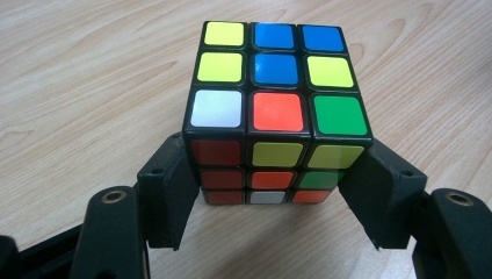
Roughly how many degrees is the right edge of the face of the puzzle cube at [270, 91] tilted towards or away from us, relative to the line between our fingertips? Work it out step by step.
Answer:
Normal (right, down, forward): (0.03, -0.51, -0.86)
Line between the fingertips: (1.00, 0.00, 0.00)
Result: 2 degrees away
